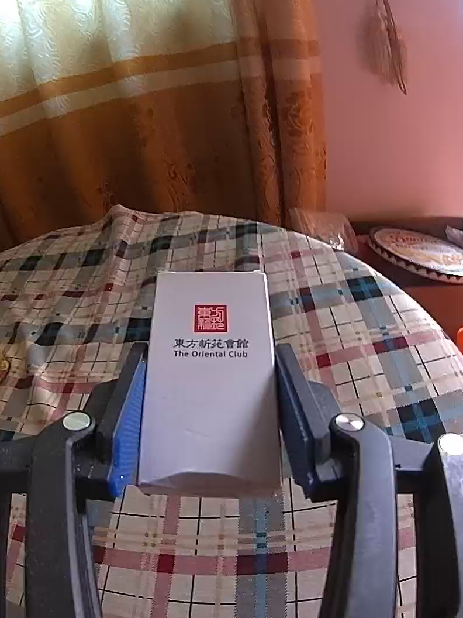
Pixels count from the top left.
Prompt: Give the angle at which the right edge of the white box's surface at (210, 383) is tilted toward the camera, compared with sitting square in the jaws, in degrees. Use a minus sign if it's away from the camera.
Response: 2

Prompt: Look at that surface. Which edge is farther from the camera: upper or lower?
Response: upper

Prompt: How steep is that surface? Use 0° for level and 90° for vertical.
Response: 21°

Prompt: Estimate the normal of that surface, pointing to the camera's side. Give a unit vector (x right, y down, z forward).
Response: x=0.03, y=-0.54, z=-0.84

